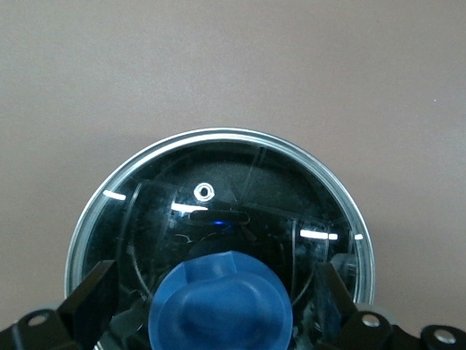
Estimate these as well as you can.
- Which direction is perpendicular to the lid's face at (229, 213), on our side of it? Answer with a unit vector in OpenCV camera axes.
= [0.00, 0.08, -1.00]
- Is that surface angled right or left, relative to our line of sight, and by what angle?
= 0°.
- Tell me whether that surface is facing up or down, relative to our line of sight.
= Down.
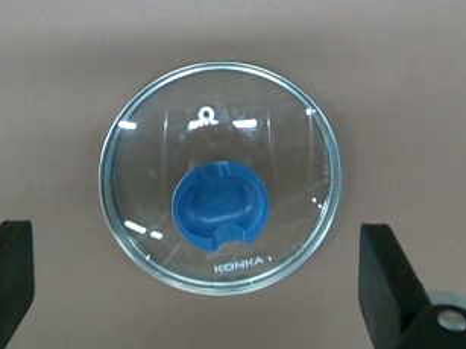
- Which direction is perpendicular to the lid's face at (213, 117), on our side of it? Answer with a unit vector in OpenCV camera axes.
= [0.03, 0.35, -0.94]
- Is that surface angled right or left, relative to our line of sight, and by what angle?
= 0°.
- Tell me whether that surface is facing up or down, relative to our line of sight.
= Down.
